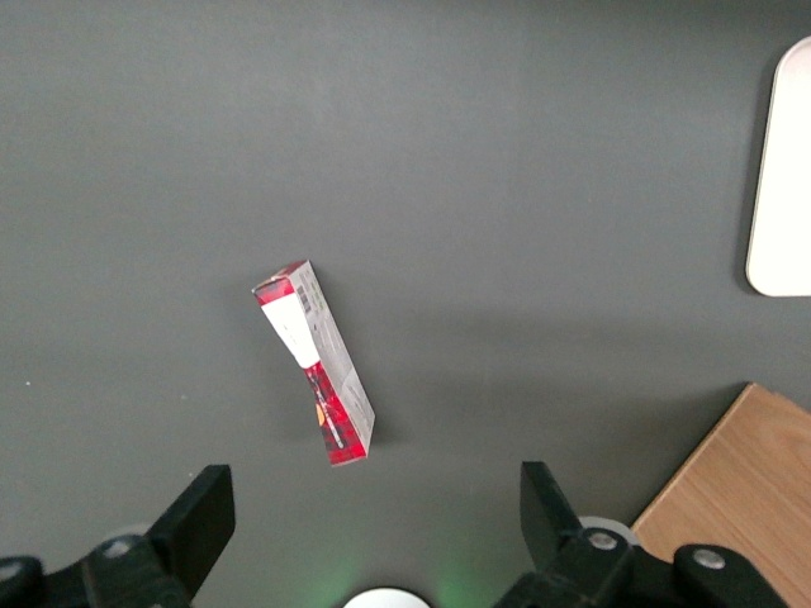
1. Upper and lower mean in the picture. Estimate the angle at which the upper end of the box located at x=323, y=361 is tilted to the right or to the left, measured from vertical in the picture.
Left by 25°
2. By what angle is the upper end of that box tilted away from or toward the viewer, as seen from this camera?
Toward by 15°
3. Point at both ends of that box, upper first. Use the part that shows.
x=280, y=268 and x=367, y=456
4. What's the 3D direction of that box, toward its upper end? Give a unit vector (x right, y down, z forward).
x=-0.37, y=-0.90, z=-0.22
